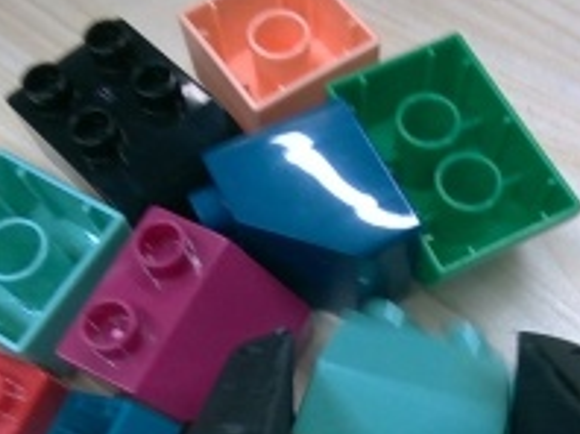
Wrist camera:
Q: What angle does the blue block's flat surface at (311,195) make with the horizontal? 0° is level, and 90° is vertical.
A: 1°.
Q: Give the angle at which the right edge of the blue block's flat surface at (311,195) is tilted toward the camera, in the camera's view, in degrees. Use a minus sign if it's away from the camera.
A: 2
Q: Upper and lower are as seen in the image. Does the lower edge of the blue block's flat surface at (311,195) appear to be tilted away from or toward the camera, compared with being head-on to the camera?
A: Toward.
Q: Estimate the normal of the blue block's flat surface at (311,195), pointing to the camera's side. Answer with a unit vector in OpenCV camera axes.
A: (-0.06, -0.50, -0.86)
